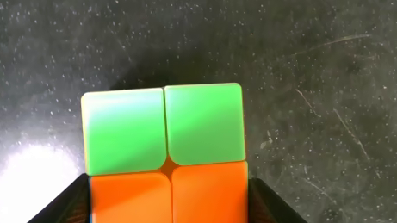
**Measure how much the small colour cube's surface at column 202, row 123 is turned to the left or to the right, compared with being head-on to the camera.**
12° to the right

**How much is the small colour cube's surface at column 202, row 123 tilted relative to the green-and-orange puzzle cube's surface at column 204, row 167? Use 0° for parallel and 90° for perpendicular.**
2°

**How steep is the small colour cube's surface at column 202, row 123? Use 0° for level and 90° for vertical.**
3°

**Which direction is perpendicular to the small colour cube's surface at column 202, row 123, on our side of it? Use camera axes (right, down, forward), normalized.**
[0.20, -0.01, -0.98]

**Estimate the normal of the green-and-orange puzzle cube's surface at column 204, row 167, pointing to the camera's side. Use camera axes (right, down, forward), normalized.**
[0.18, -0.03, -0.98]

